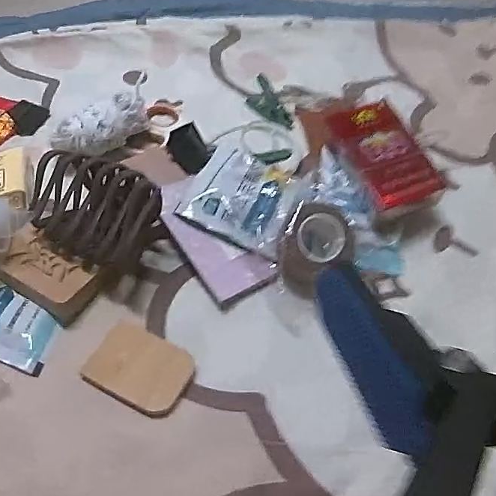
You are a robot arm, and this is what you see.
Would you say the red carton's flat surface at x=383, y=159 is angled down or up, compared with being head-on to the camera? Up.
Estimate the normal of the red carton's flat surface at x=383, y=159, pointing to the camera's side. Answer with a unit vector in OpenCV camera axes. x=0.03, y=-0.49, z=-0.87
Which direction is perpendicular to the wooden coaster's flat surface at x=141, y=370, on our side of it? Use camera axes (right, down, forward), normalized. x=0.02, y=-0.58, z=-0.82
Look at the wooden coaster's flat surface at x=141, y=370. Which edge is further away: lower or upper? Upper.
